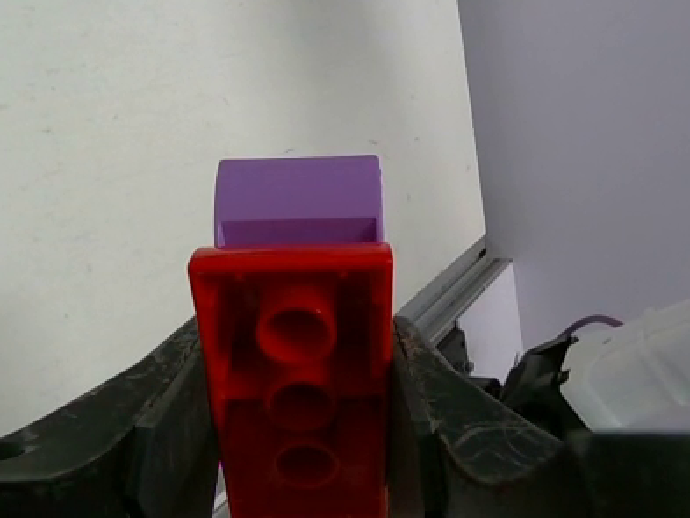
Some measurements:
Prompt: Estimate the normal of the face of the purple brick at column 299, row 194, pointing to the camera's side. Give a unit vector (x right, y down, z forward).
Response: (0.01, -0.45, -0.90)

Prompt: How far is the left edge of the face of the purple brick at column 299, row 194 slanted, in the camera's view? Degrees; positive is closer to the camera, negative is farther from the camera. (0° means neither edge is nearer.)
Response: -3

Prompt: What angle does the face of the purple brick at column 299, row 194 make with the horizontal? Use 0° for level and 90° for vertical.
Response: 62 degrees.

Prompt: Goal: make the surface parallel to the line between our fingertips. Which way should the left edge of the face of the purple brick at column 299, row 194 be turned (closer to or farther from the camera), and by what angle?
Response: 0 degrees.

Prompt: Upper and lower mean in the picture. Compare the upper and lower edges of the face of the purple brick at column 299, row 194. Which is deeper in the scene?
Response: Upper.

